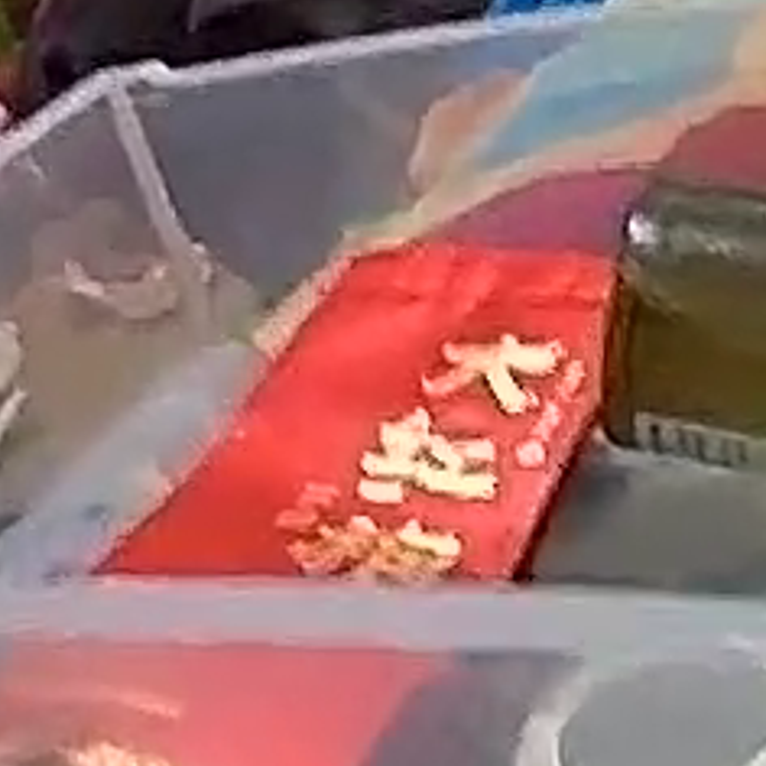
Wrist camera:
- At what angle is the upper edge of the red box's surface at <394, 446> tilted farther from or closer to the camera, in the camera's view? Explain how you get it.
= Normal (right, down, forward): [-0.18, -0.73, -0.66]
Result: 46 degrees farther from the camera
